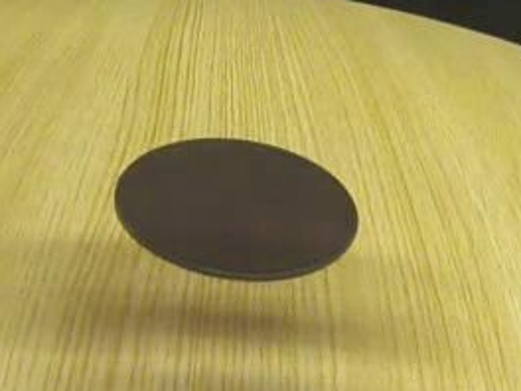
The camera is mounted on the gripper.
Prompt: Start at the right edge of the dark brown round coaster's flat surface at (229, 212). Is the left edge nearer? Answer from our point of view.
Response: Yes.

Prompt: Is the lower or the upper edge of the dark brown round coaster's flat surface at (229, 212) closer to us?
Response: The lower edge.

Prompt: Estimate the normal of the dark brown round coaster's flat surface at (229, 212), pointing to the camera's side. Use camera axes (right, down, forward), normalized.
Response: (0.14, -0.77, -0.62)

